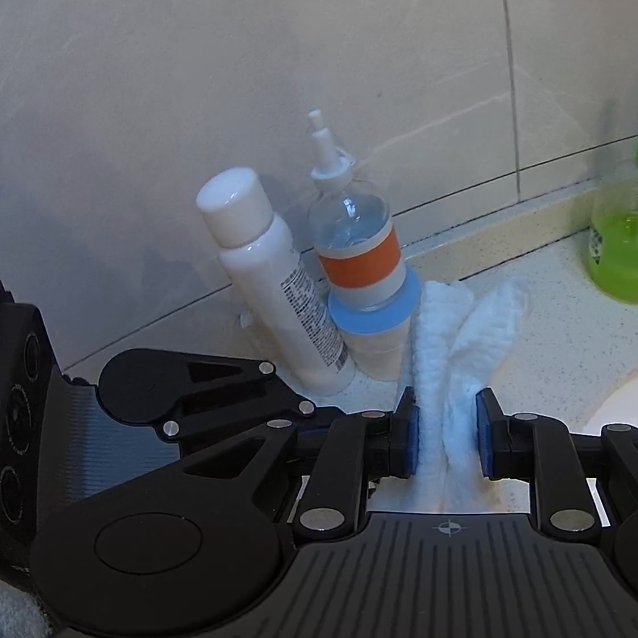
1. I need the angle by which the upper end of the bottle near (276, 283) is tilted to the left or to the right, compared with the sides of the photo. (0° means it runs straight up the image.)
left by 29°
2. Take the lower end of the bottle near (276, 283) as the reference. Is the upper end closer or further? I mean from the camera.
closer
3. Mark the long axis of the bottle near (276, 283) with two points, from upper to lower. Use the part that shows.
(220, 173) and (340, 390)
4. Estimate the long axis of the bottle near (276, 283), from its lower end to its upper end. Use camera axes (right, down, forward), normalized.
x=-0.35, y=-0.64, z=-0.69
